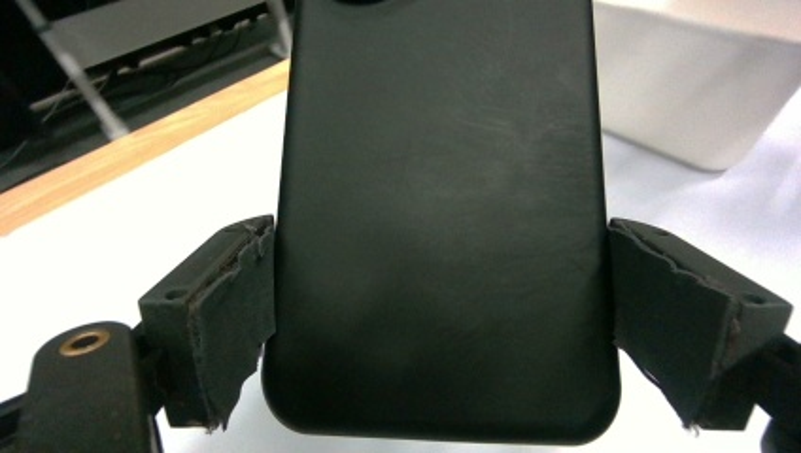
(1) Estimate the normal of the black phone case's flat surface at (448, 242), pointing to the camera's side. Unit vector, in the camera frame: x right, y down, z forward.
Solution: (-0.05, -0.17, -0.98)
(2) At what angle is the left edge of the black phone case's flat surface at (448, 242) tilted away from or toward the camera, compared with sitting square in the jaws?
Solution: 3° away
